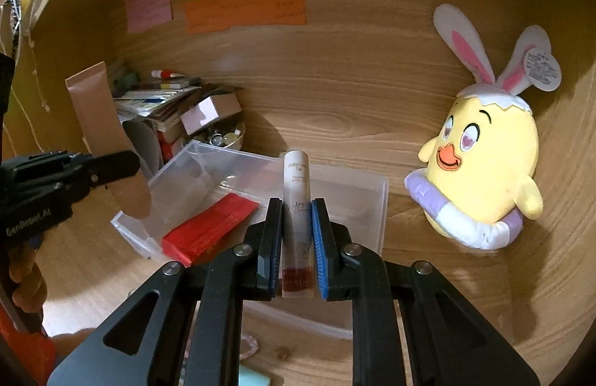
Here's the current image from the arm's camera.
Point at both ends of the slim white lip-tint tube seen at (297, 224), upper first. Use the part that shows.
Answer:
(295, 150) and (299, 297)
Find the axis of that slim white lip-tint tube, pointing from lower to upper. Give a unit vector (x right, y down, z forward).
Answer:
[-0.02, -0.89, 0.46]
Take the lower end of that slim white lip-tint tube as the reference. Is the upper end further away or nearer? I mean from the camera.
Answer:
further away
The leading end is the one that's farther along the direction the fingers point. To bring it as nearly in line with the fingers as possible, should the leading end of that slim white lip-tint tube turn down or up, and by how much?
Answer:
turn it 37 deg down
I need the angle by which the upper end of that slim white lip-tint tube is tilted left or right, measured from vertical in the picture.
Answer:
1 deg left
